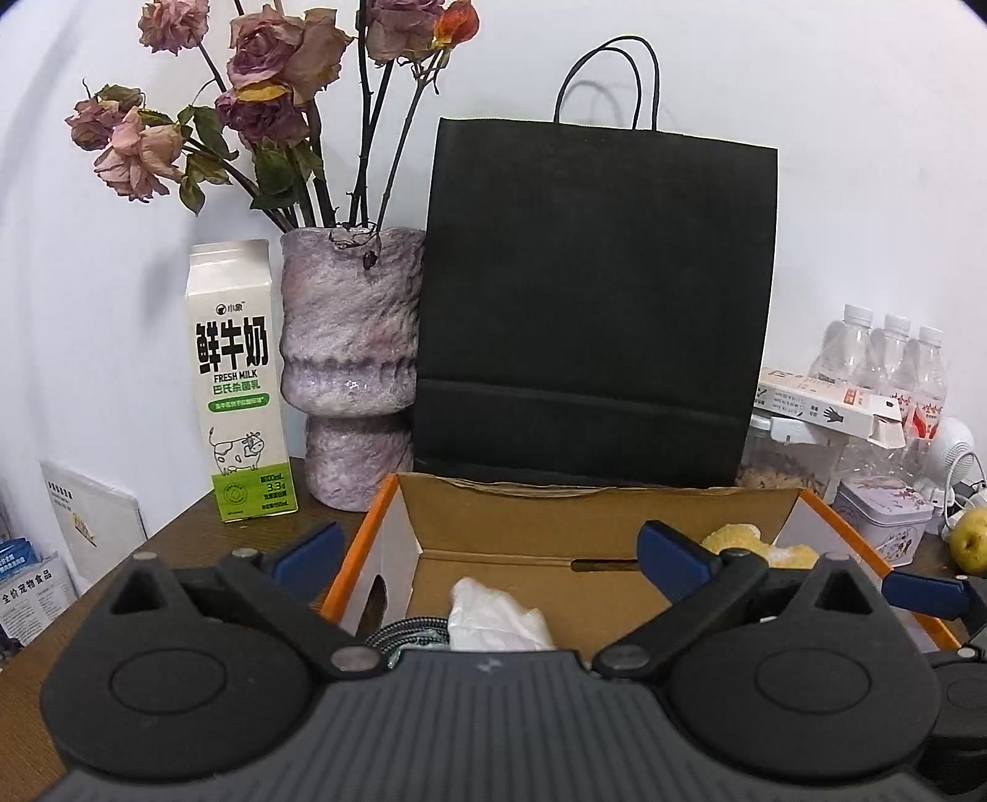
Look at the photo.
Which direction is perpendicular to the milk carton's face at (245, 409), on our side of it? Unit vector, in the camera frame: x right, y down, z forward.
(0.48, 0.27, -0.83)
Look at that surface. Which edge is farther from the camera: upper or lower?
The lower edge
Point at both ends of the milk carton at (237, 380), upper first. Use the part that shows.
(223, 241) and (267, 517)
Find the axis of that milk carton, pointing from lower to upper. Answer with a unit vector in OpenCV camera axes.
(-0.02, -0.95, -0.30)
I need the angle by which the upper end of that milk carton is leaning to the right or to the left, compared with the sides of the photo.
To the left by 9°
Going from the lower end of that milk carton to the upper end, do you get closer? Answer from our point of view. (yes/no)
Yes
